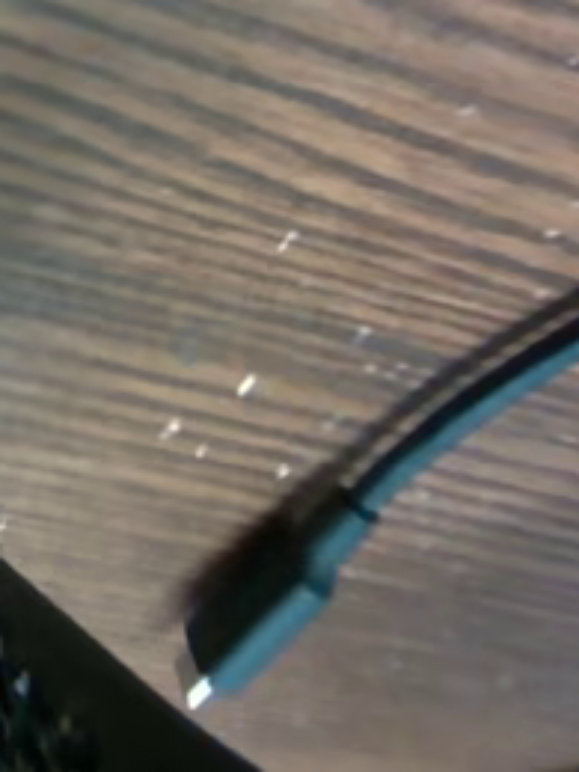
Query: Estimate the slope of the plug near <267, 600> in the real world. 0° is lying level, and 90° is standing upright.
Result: 10°
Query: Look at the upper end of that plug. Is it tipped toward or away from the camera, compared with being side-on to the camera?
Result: toward the camera
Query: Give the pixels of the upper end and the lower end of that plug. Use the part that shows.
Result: <356, 502> and <179, 697>
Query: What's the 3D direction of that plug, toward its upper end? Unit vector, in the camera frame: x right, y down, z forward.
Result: (0.57, -0.79, -0.23)
